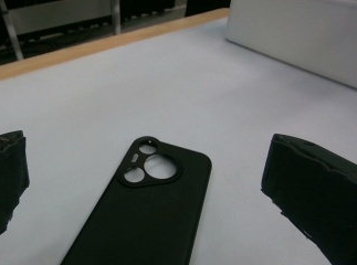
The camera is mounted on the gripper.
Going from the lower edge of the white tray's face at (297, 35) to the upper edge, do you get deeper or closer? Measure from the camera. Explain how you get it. Normal (right, down, forward): x=-0.73, y=0.43, z=-0.54
Result: closer
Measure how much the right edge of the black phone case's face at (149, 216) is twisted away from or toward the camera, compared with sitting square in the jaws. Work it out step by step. Normal (right, down, forward): x=0.14, y=-0.73, z=-0.66
Line between the fingertips: x=0.97, y=0.00, z=0.23
Result: 1 degree toward the camera
